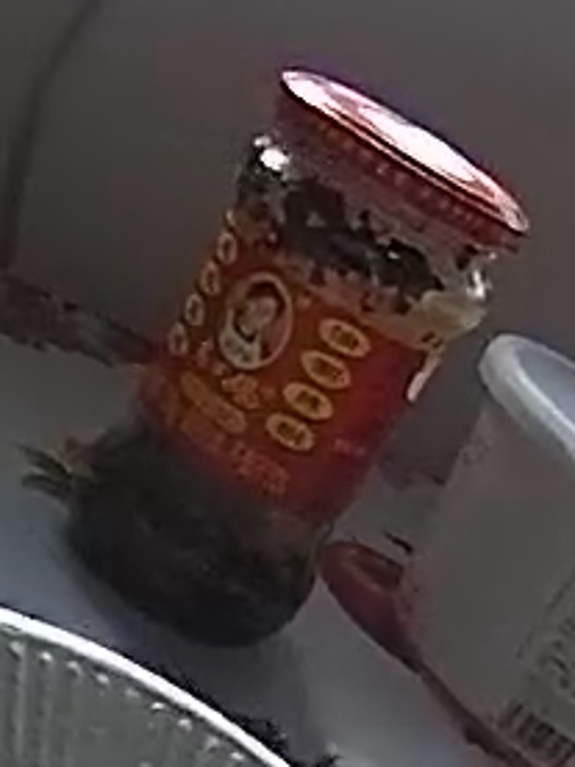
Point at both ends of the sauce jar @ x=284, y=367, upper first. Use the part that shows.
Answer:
x=407, y=119 and x=150, y=615
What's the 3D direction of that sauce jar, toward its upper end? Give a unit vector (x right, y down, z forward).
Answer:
[0.48, -0.84, -0.27]
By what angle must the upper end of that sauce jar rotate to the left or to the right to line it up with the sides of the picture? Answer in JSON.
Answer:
{"turn": "left", "degrees": 27}
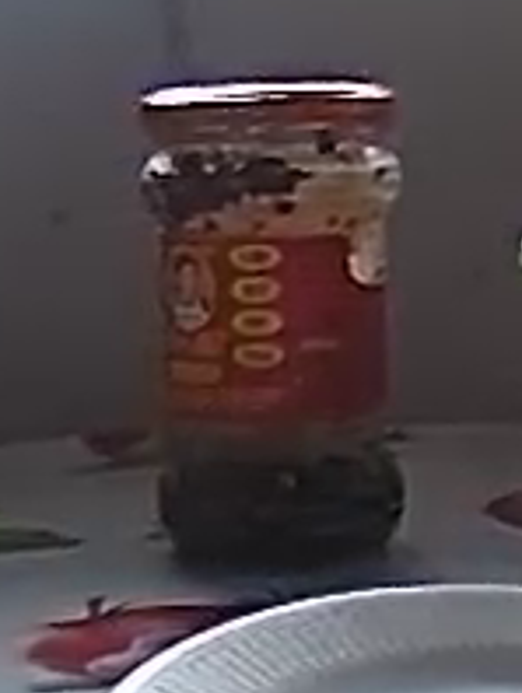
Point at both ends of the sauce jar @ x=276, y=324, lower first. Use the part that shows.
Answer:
x=298, y=573 and x=252, y=79
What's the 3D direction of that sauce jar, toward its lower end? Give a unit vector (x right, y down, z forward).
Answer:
[0.09, 0.98, 0.15]
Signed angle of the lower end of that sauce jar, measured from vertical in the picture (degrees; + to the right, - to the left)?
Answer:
5
